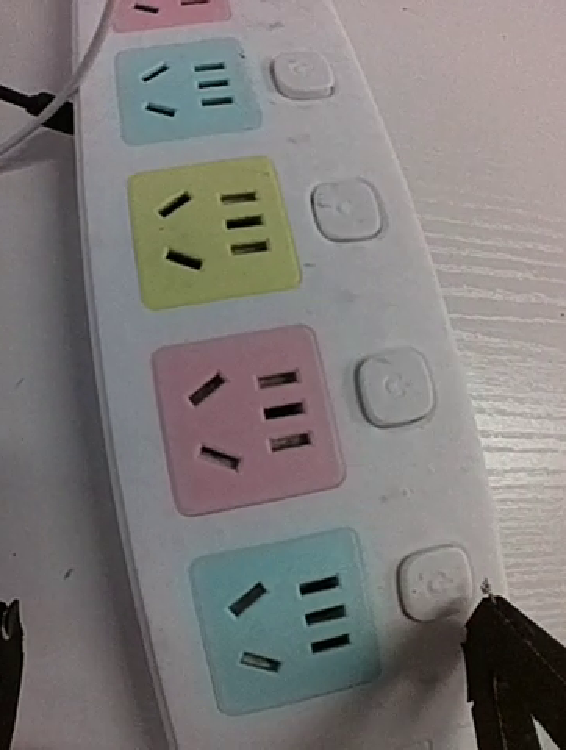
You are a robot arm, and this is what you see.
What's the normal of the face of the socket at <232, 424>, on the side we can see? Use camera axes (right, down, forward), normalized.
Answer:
[0.15, -0.20, -0.97]
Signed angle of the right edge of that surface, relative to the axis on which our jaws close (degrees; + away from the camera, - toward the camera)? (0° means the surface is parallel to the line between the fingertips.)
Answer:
5
